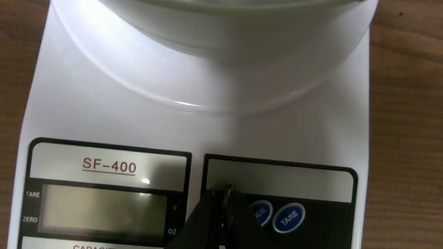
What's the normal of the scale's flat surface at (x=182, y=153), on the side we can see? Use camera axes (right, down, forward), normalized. (0.04, -0.06, -1.00)
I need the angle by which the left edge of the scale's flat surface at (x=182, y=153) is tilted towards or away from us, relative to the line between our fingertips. Towards us by 3 degrees
